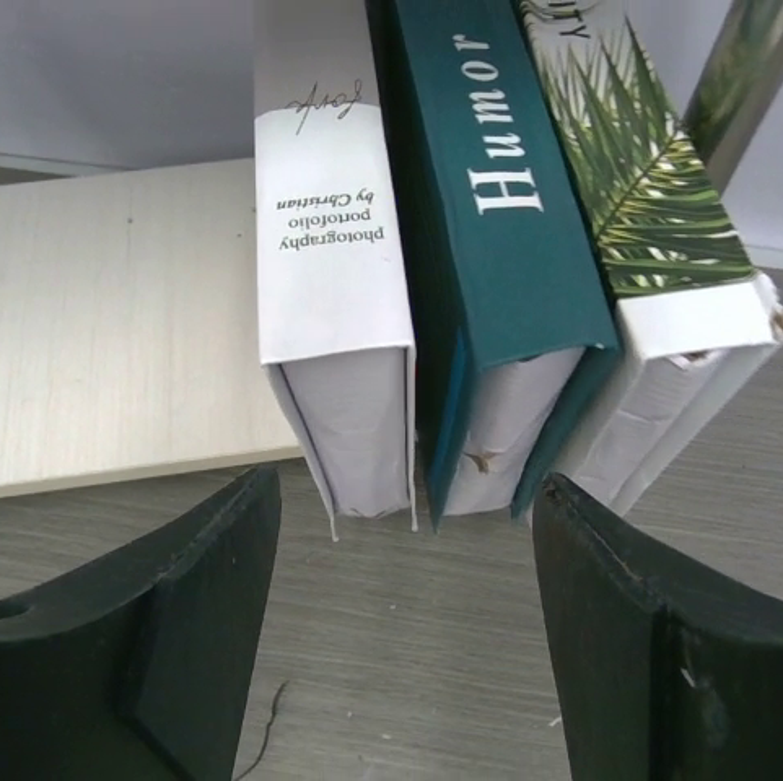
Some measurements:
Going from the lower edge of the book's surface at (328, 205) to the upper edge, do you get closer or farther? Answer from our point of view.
farther

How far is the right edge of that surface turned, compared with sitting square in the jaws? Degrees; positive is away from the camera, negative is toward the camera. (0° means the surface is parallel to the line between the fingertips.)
-1

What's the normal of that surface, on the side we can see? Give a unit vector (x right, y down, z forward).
x=-0.04, y=-0.43, z=-0.90

